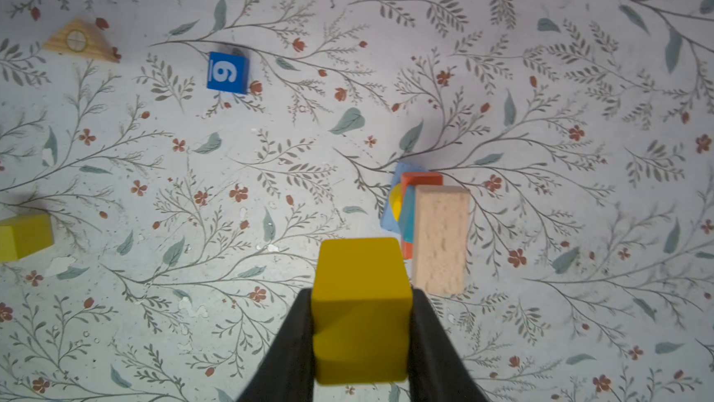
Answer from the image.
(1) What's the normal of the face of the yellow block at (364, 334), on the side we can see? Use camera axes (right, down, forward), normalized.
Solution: (0.00, 0.36, -0.93)
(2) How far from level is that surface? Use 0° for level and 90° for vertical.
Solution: 6 degrees
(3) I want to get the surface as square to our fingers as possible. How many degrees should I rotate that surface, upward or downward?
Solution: turn it down by 16 degrees
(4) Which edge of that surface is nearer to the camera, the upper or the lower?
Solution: upper
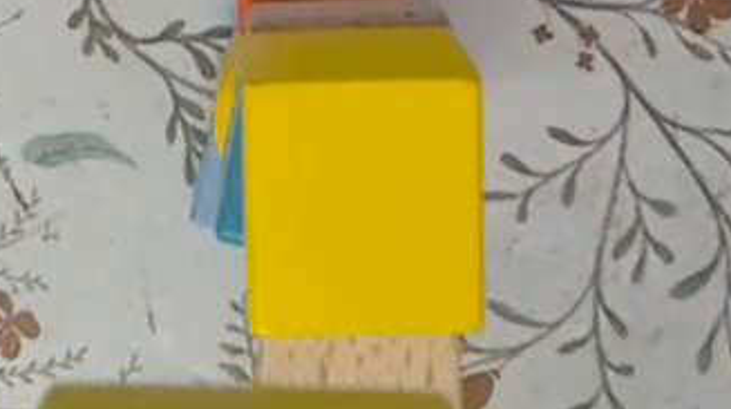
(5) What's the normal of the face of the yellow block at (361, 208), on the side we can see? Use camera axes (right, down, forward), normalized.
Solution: (0.06, 0.29, -0.96)
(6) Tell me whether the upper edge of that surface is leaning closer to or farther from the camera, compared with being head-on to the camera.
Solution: closer
